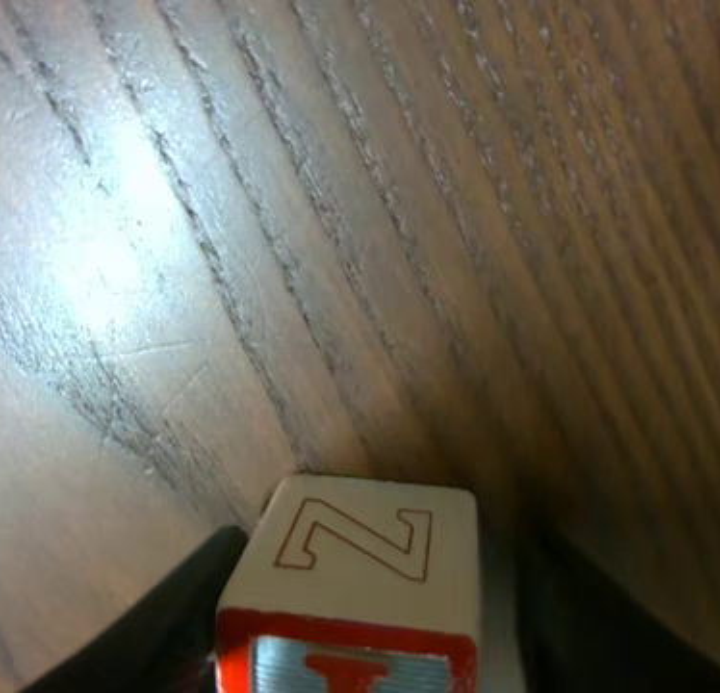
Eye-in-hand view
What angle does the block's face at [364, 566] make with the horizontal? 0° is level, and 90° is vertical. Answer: 85°.
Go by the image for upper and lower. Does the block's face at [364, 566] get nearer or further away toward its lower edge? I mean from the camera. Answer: Nearer.
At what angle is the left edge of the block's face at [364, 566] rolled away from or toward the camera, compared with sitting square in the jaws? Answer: Toward the camera by 2°.
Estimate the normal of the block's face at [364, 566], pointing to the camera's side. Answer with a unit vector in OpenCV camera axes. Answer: (0.03, -0.92, -0.39)
